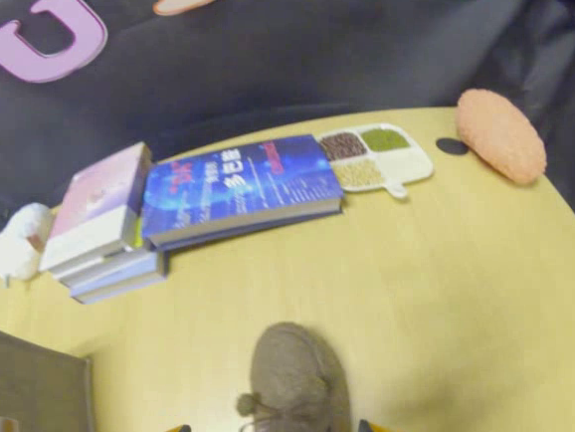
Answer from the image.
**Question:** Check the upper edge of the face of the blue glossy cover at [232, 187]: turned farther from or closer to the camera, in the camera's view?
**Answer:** Farther

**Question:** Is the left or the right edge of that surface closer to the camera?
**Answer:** Right

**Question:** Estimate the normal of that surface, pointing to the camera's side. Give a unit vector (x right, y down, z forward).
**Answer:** (-0.10, -0.67, -0.74)

